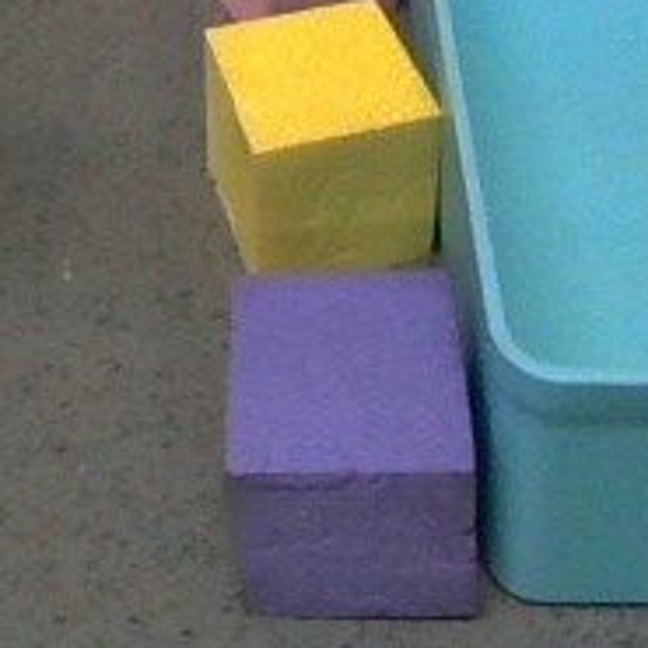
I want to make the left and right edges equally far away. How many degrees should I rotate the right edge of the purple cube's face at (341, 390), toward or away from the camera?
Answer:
turn it 1° away from the camera
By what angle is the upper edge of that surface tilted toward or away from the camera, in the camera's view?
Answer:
37° away
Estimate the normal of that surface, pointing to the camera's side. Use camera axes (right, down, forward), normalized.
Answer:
(-0.02, -0.63, -0.77)
